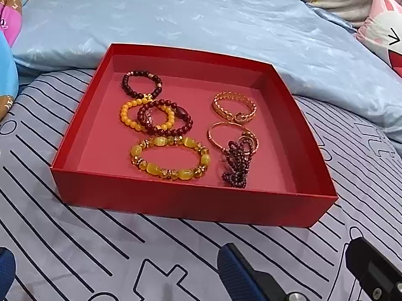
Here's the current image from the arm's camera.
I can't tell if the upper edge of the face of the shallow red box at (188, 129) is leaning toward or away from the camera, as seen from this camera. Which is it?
away
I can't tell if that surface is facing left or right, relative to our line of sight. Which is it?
right
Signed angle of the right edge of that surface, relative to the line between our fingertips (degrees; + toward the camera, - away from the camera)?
3
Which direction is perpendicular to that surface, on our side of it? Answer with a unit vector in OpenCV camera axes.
[0.20, -0.69, -0.69]
